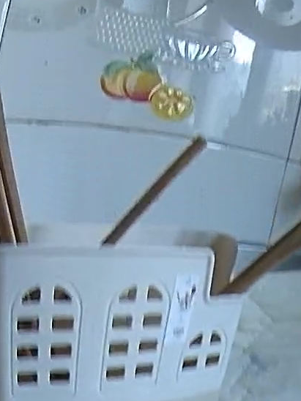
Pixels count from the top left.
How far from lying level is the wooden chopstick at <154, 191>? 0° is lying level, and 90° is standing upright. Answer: 57 degrees
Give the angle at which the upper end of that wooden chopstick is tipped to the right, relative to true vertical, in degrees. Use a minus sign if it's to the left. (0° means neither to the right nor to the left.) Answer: 32
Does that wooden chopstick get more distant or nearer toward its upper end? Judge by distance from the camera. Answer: nearer
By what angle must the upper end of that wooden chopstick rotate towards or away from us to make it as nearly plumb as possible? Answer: turn it 9 degrees away from us
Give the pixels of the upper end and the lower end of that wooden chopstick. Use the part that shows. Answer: <204, 138> and <106, 246>
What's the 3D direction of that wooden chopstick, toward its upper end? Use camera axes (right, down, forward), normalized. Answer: (0.64, -0.74, -0.23)
